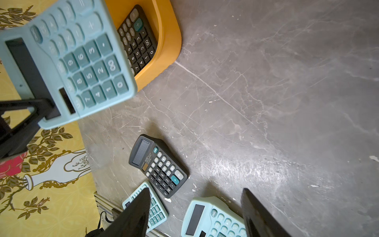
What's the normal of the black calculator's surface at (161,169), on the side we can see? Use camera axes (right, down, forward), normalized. x=-0.47, y=0.28, z=-0.84
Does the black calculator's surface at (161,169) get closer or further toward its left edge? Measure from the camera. Further
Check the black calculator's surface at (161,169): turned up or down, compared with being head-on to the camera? Down
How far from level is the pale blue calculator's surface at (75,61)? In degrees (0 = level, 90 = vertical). 20°
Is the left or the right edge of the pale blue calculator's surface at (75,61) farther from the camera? Left
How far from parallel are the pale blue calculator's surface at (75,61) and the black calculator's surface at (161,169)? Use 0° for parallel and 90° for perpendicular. 12°
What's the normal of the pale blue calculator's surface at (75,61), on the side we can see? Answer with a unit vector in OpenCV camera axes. x=-0.27, y=0.32, z=-0.91
